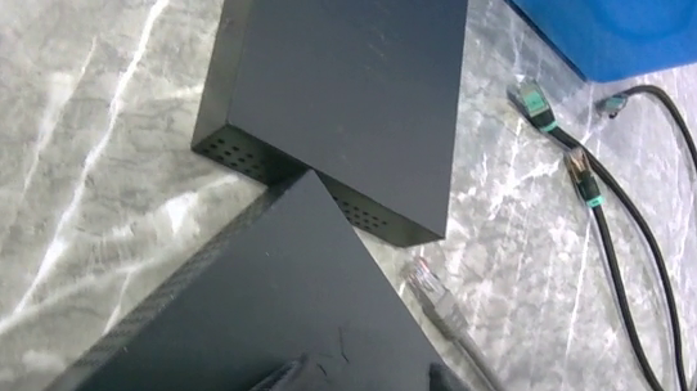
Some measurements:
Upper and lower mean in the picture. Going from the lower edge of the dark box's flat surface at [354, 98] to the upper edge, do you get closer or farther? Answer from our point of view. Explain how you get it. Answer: Normal (right, down, forward): [0.65, -0.23, -0.72]
Result: Farther
